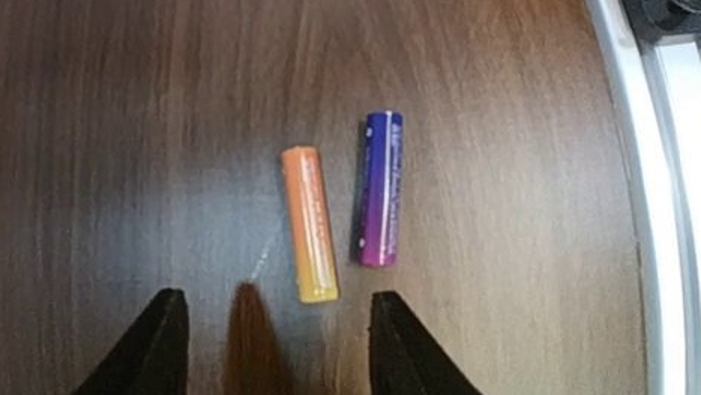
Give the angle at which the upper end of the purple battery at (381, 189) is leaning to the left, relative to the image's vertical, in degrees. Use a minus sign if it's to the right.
-2
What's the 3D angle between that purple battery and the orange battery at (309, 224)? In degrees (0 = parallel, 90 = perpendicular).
11 degrees
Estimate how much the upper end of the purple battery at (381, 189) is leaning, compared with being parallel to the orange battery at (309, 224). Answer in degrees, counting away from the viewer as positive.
0
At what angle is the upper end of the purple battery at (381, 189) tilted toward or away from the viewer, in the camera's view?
6 degrees away from the viewer
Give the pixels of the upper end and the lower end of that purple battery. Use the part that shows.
(383, 111) and (377, 266)
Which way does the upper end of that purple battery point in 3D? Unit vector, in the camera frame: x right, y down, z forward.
x=0.04, y=-1.00, z=0.08
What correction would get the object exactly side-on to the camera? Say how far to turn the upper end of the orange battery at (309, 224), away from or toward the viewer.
turn it 3 degrees toward the viewer
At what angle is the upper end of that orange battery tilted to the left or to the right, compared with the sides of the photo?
7 degrees to the left
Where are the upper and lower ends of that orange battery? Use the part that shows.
(300, 147) and (319, 302)
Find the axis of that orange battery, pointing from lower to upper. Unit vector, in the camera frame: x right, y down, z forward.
x=-0.14, y=-0.99, z=0.10
